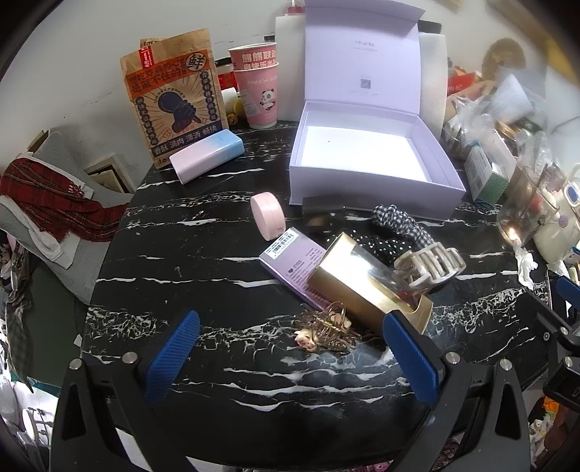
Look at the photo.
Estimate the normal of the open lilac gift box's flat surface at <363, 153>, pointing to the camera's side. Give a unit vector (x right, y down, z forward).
x=-0.05, y=-0.58, z=-0.81
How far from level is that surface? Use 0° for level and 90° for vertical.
0°
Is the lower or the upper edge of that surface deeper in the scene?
Upper
